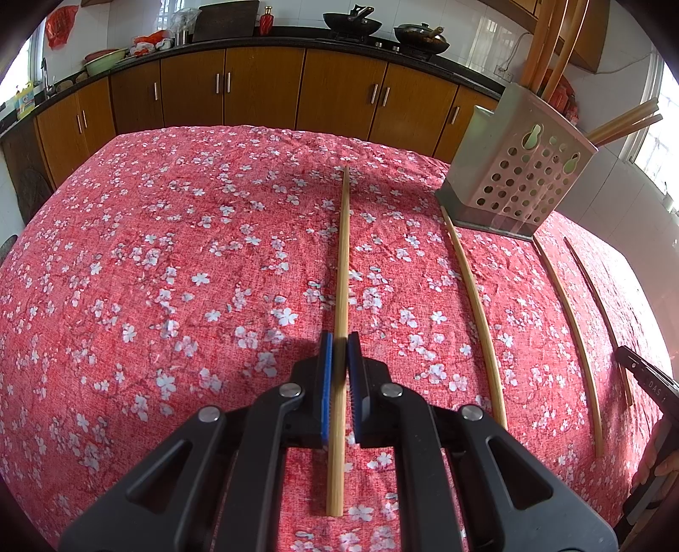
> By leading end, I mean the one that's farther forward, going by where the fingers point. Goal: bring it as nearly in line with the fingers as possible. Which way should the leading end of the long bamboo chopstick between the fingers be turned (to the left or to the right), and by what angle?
turn it 3° left
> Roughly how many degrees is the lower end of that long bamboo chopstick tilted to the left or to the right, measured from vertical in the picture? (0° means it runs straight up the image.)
2° left
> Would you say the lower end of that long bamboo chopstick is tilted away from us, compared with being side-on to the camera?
no
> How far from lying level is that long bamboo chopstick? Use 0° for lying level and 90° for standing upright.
0°
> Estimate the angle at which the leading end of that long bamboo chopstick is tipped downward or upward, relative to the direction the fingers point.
36° up
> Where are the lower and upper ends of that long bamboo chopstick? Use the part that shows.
x=333, y=516 and x=346, y=166
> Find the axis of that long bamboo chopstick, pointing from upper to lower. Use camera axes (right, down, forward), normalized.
[-0.03, 0.78, -0.63]
